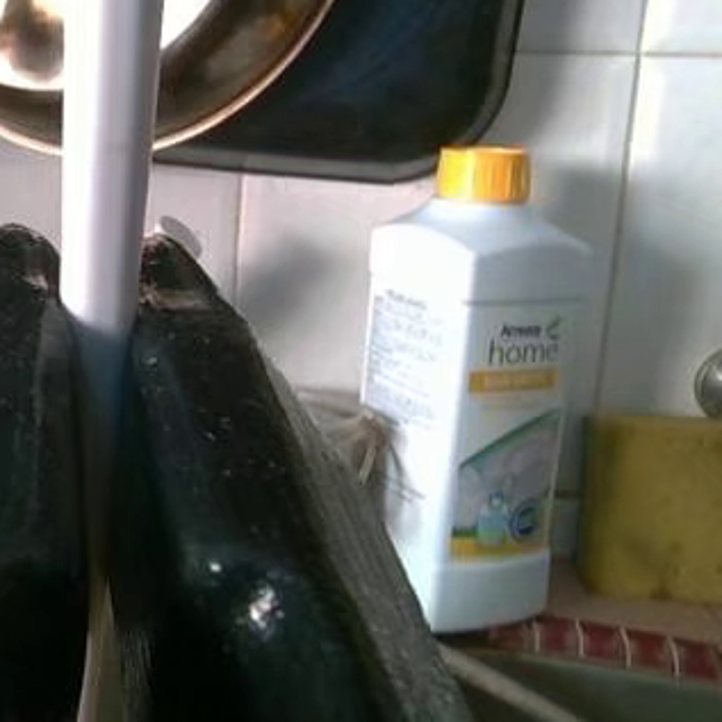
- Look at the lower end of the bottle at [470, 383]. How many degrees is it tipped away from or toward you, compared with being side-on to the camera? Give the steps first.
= Ends: lower [462, 636]; upper [478, 147]
Axis, upper to lower (right, down, forward): (-0.05, 0.98, 0.20)
Result: Away by 13 degrees.
